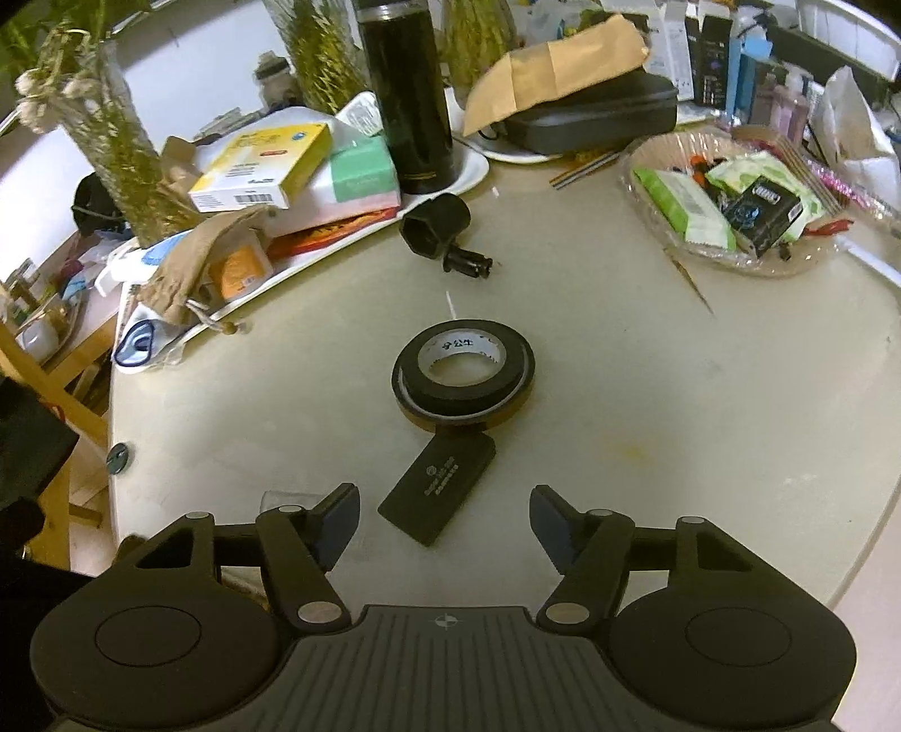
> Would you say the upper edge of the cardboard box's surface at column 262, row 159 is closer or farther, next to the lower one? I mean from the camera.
farther
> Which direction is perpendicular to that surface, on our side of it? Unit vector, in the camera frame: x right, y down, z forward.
[-0.06, -0.45, -0.89]
